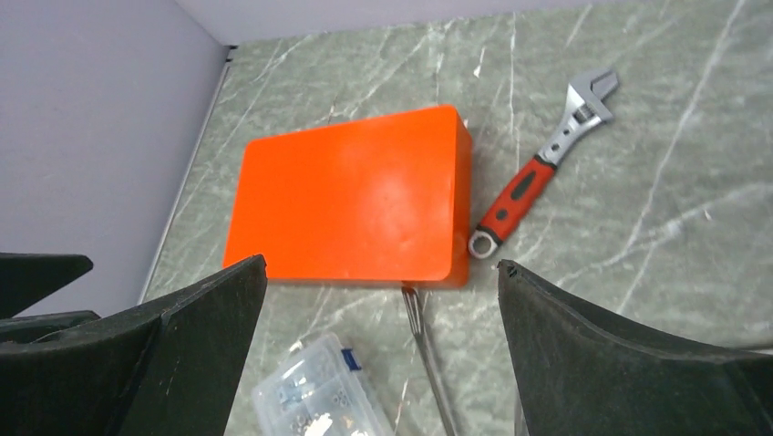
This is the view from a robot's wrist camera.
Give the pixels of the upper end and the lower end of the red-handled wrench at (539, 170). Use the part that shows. (614, 71) and (473, 256)
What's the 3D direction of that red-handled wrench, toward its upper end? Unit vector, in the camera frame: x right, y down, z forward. (0.61, -0.79, -0.02)
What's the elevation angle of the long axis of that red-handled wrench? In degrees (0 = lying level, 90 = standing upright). 2 degrees
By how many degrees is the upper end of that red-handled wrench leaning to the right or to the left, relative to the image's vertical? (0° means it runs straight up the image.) To the right by 37 degrees
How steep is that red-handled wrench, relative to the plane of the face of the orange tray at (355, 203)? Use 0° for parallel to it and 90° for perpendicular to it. 1 degree
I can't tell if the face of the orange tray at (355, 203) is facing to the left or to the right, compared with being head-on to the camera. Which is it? To the left
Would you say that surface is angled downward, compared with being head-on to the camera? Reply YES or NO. NO
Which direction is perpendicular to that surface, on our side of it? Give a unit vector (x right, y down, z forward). (-0.44, -0.29, -0.85)
